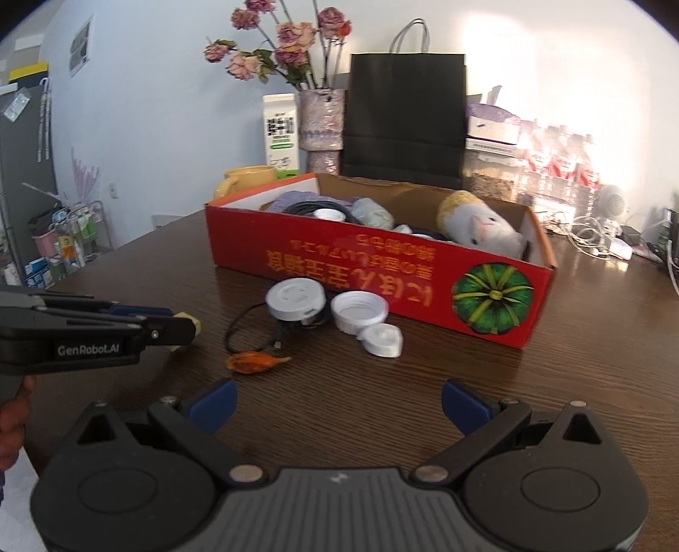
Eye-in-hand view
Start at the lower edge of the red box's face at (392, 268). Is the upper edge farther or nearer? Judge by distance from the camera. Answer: nearer
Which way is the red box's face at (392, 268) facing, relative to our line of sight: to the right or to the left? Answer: left
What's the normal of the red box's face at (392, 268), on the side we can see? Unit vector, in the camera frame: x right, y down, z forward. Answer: [-0.46, 0.44, -0.77]
